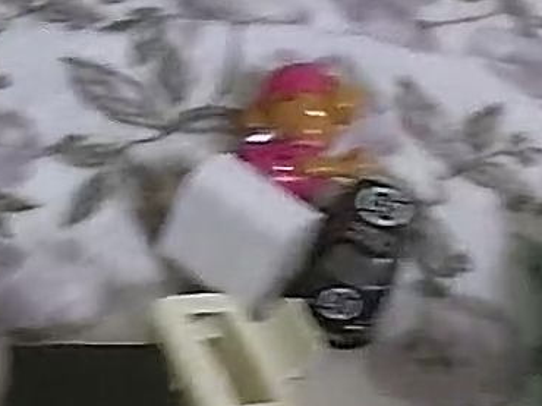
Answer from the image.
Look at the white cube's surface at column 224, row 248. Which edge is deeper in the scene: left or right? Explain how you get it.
Normal (right, down, forward): (-0.44, 0.23, -0.87)
Result: left
